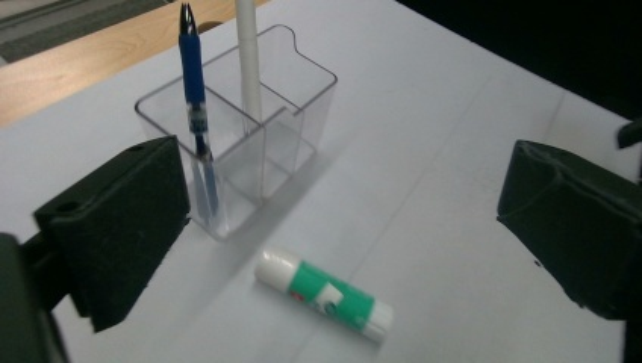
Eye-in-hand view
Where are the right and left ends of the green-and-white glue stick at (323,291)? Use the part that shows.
(390,326) and (259,259)
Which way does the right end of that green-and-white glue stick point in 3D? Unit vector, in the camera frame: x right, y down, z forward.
[0.90, 0.42, -0.11]
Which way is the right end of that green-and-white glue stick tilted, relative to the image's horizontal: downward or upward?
Down.
